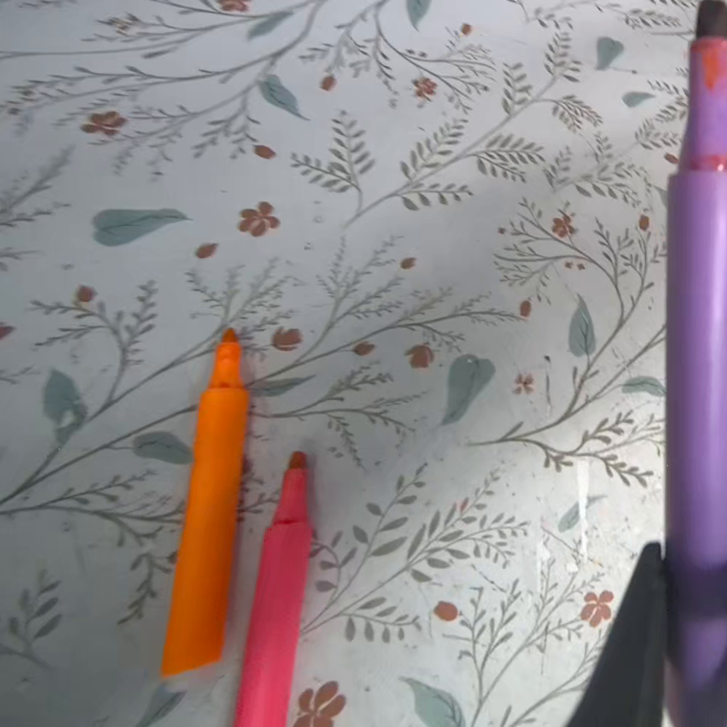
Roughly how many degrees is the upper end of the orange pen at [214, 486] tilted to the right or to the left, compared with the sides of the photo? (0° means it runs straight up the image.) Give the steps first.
Ends: upper [233, 329]; lower [190, 669]
Result: right by 7°
